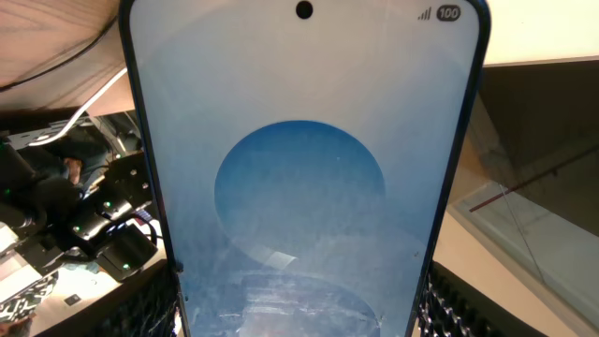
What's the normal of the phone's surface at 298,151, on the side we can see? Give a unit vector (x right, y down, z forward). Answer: x=-0.01, y=0.38, z=-0.92
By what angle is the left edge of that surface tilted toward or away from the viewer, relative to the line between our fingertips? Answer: 0 deg
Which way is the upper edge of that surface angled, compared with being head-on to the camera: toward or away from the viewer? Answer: Toward the viewer
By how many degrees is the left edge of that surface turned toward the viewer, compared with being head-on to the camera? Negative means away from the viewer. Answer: -1
